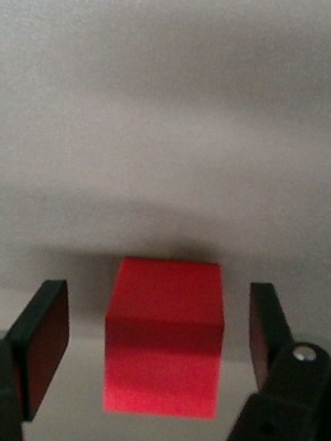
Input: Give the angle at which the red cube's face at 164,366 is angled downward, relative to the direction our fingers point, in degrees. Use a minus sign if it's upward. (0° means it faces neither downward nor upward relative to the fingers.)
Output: 6
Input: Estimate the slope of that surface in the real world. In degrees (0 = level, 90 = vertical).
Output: 4°
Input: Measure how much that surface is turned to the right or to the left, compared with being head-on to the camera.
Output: 7° left
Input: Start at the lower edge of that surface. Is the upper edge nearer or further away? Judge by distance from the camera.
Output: nearer
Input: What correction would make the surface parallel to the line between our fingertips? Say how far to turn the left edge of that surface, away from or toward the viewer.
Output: turn it 3° toward the viewer
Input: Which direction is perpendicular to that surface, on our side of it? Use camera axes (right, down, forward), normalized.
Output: x=-0.09, y=0.35, z=-0.93
